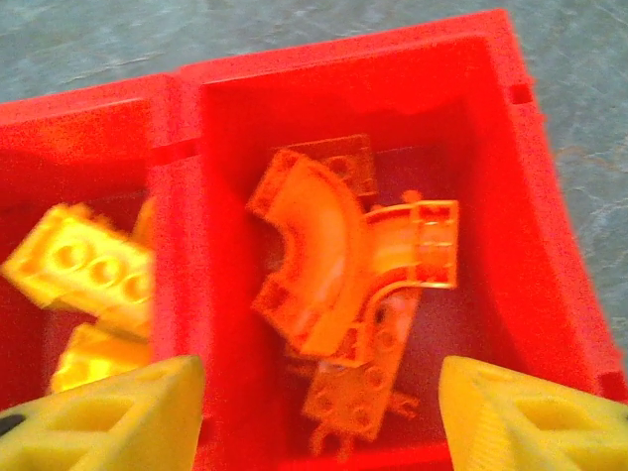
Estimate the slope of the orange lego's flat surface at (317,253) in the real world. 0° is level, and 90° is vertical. 10 degrees.
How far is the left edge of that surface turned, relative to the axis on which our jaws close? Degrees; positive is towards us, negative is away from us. -16
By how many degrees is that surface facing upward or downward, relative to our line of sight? 15 degrees upward.
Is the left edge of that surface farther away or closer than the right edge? Farther away.
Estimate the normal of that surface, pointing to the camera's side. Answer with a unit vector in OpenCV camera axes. [-0.29, -0.29, -0.91]
